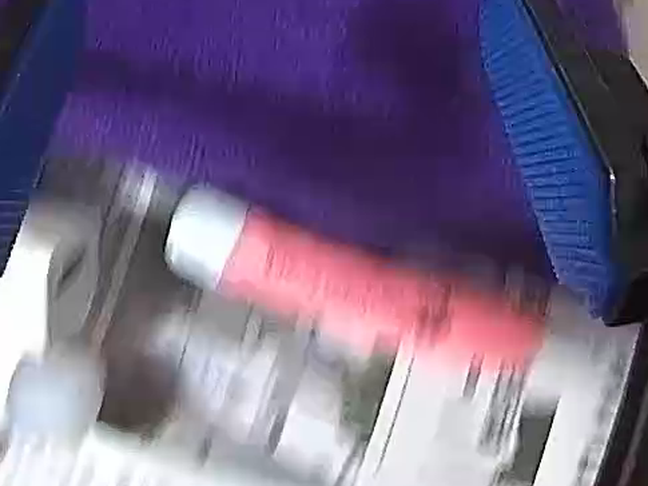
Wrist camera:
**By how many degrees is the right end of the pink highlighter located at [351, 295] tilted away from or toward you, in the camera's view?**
0 degrees

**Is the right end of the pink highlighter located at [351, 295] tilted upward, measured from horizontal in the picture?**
nope

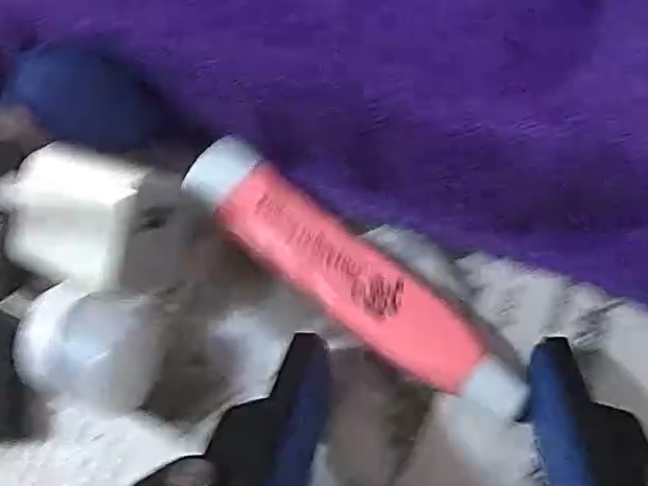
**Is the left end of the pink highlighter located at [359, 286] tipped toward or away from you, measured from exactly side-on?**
away

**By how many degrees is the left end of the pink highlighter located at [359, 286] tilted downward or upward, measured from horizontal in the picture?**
38 degrees up

